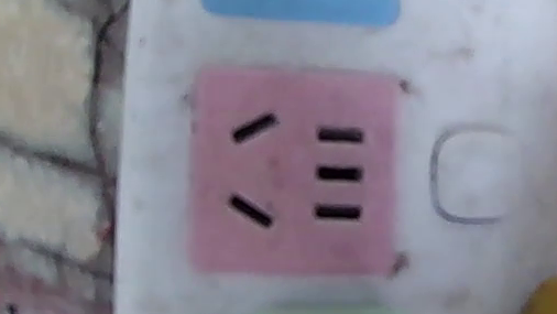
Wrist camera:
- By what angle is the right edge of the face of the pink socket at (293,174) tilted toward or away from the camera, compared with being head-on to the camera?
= away from the camera by 6 deg
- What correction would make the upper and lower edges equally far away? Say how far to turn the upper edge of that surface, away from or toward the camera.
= turn it toward the camera by 1 deg
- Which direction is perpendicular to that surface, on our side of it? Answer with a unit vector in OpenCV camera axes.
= (0.08, -0.04, -1.00)
